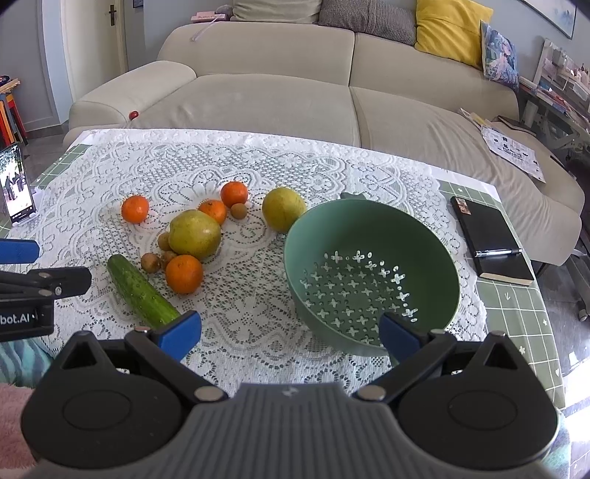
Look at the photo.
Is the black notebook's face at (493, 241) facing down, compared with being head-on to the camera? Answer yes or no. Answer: no
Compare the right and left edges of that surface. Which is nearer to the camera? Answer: the left edge
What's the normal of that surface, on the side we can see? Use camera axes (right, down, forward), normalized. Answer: (0.08, -0.69, -0.72)
